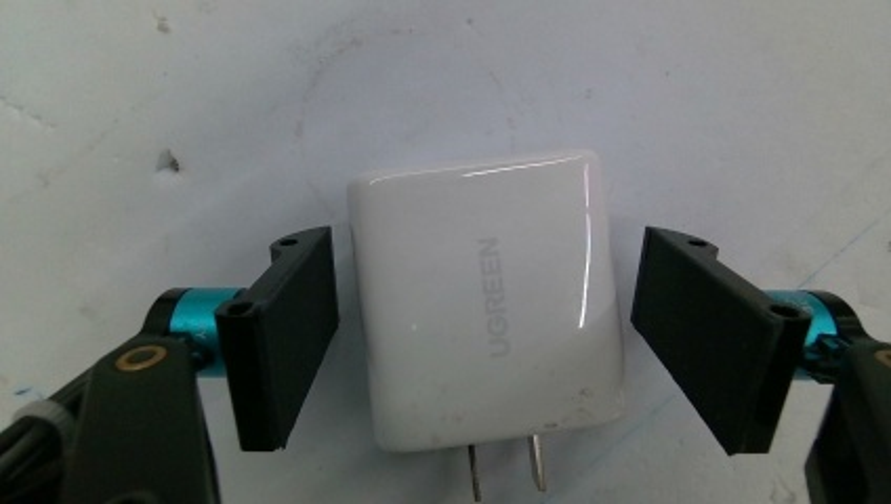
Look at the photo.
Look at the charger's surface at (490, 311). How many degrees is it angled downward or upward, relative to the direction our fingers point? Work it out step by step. Normal (right, down, forward): (0.04, -0.02, -1.00)
Fingers: (0.00, -0.30, 0.95)
Result: 18° up
